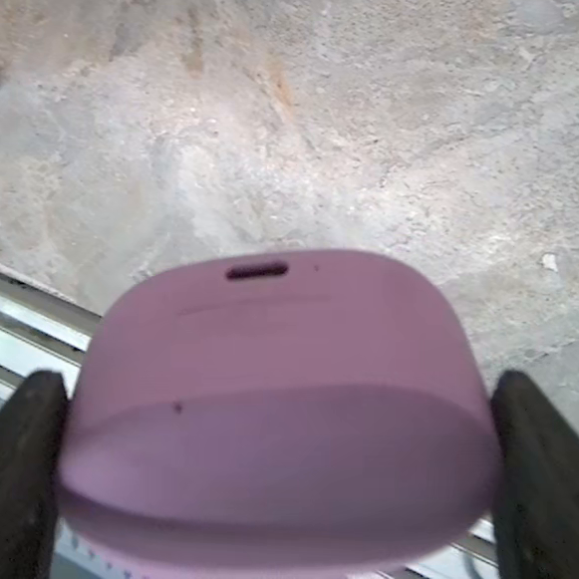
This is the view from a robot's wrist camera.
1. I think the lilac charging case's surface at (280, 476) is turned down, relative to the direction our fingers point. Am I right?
no
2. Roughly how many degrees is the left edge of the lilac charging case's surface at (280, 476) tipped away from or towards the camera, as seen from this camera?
0°
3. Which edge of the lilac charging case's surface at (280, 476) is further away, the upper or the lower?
the lower edge
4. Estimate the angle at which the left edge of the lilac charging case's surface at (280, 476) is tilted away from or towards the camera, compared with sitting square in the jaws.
0°
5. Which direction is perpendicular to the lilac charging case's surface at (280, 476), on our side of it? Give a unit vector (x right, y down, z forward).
[0.02, 0.55, -0.84]
